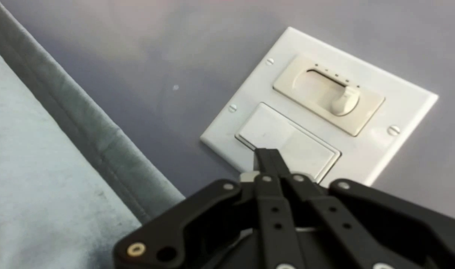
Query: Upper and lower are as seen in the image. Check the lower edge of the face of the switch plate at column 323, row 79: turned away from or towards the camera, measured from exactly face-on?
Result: towards
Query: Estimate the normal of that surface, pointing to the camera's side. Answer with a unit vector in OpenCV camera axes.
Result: (-0.29, -0.29, -0.91)
